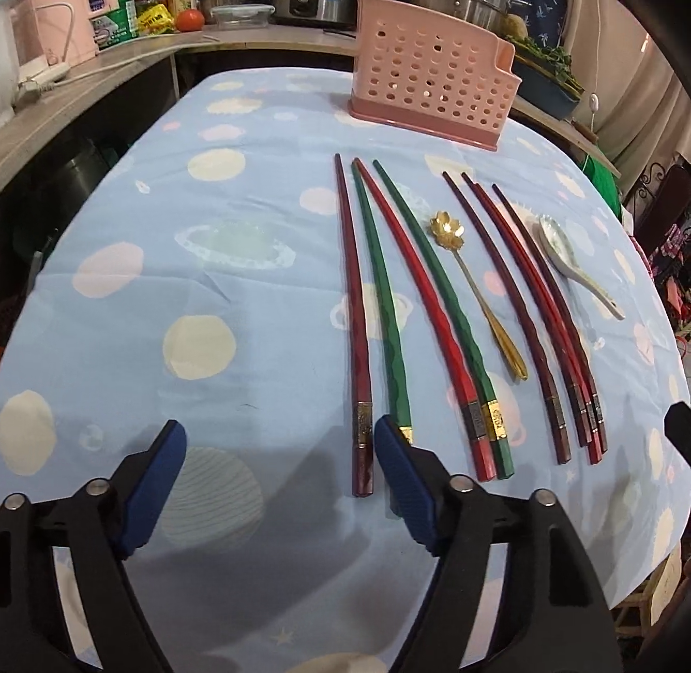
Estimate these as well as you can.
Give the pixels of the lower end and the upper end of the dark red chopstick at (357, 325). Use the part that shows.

(361, 497) and (336, 154)

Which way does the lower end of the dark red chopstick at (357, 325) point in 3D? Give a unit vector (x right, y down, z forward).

x=0.04, y=0.88, z=-0.47

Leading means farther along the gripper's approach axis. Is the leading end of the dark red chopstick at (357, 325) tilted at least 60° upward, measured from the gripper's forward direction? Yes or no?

no

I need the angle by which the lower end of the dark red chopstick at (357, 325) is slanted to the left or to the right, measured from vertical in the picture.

4° to the right

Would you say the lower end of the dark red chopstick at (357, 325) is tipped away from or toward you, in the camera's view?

toward me

